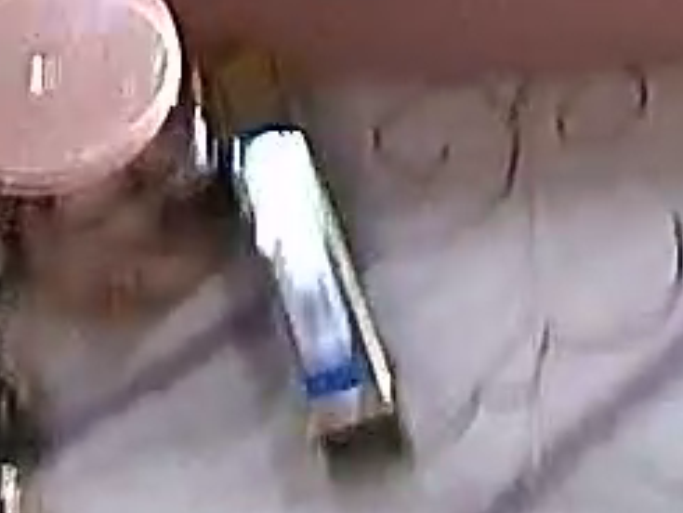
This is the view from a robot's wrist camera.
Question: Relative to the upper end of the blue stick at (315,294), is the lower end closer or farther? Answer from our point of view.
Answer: closer

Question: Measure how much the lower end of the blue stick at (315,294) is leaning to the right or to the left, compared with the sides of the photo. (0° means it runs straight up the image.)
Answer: 19 degrees right

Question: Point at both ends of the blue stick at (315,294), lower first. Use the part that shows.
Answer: (375,461) and (258,124)

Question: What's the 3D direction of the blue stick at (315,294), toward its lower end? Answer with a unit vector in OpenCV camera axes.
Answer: x=0.28, y=0.83, z=-0.48

